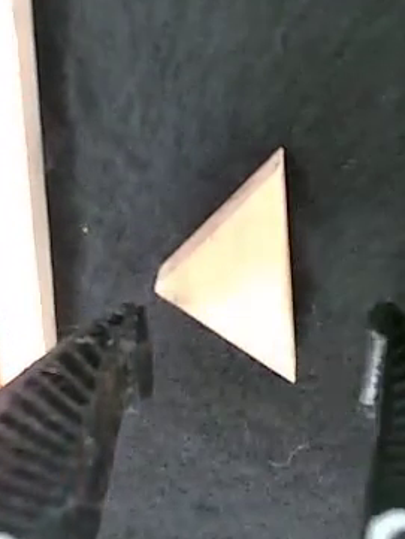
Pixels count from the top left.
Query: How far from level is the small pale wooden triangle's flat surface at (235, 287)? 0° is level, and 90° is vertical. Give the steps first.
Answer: Normal (right, down, forward): [-0.02, 0.66, -0.75]
Up: [-0.06, 0.63, -0.78]
Result: 3°
